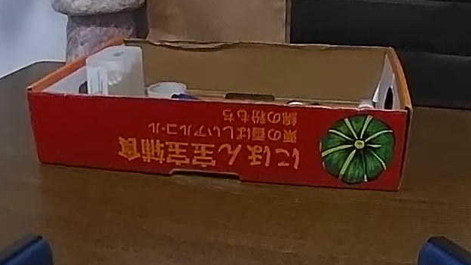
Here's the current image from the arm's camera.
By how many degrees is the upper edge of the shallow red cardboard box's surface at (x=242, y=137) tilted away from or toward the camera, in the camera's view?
25 degrees toward
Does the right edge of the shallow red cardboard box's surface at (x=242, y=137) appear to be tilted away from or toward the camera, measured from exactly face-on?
Toward
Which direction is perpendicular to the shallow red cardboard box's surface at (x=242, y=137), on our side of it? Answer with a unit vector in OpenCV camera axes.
x=-0.19, y=0.41, z=-0.89
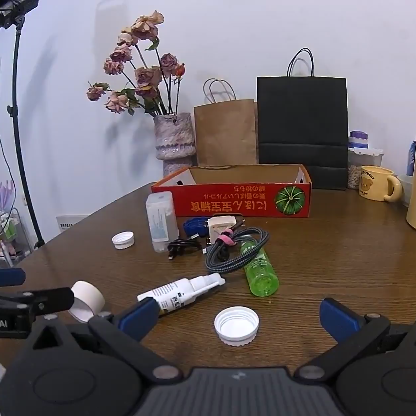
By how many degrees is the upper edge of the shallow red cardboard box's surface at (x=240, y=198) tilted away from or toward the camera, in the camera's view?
21 degrees toward
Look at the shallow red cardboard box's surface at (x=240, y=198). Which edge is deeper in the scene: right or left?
Left
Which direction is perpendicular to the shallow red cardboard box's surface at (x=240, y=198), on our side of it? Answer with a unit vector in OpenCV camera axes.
x=-0.26, y=0.39, z=-0.88
